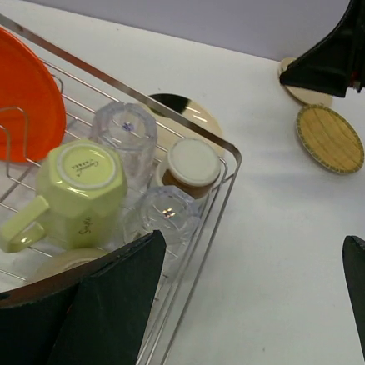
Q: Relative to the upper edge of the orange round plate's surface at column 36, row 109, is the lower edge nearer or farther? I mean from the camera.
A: Farther
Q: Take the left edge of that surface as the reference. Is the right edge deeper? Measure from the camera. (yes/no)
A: No
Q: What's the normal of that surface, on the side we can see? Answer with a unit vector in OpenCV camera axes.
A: (-0.29, 0.48, -0.83)
